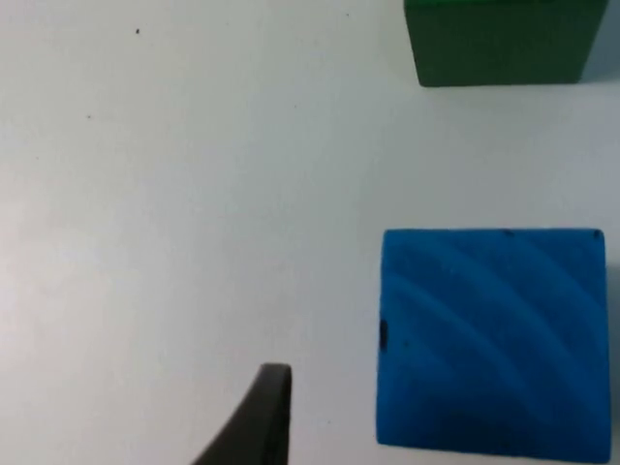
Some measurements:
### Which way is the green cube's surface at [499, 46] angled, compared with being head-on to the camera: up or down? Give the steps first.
Normal (right, down, forward): [-0.11, 0.98, -0.18]
Result: down

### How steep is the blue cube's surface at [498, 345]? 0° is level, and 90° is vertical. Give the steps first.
Normal (right, down, forward): [-0.29, -0.22, -0.93]
Up: [-0.27, -0.22, -0.94]
Result: 1 degree

